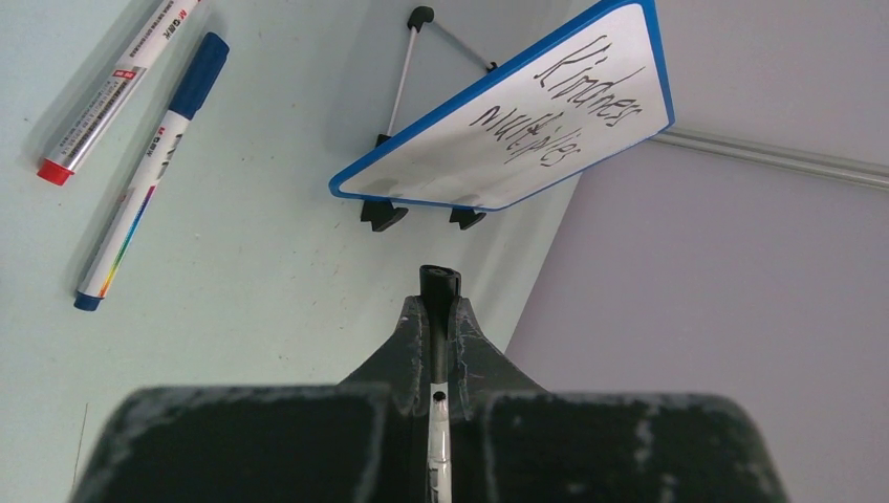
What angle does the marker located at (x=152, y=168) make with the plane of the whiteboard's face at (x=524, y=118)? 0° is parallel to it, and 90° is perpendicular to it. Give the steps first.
Ends: upper (x=220, y=37); lower (x=81, y=309)
Axis, lower to upper (right, down, forward): [0.40, -0.91, 0.09]
Other normal: [0.34, 0.93, -0.16]
Result: 47 degrees.
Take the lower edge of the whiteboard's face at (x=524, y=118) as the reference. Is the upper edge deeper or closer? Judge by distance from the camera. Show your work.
Normal (right, down, forward): [0.34, 0.93, -0.16]
Result: Closer.
